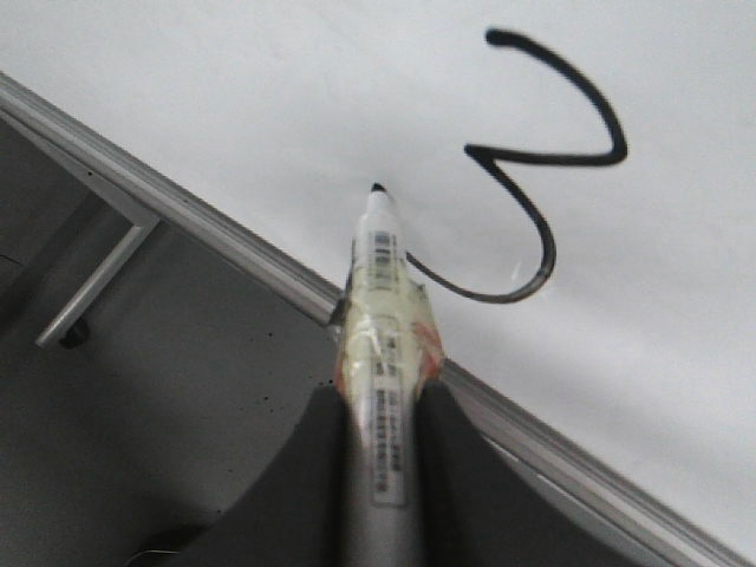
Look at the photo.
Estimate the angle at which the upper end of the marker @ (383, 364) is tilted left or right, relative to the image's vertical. left by 1°
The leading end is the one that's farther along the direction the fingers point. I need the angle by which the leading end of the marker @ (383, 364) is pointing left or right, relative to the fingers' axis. right by 1°
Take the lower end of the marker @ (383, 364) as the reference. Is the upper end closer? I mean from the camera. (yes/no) no
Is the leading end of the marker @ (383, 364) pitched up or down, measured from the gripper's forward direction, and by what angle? up by 15°
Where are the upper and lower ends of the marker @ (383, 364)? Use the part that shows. (380, 184) and (386, 566)
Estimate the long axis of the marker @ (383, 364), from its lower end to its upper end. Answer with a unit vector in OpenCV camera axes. x=0.00, y=-0.60, z=0.80
